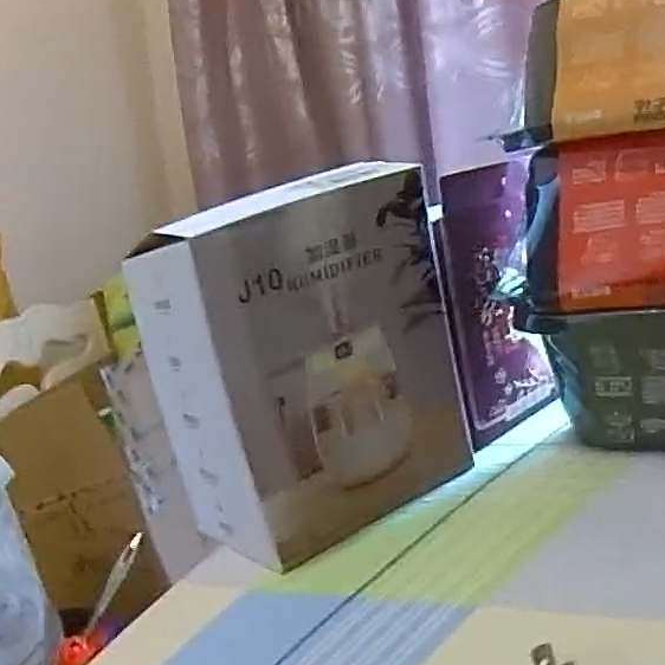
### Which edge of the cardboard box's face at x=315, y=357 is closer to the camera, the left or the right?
The left edge

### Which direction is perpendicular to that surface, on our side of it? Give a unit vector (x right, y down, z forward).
(0.45, 0.03, -0.89)

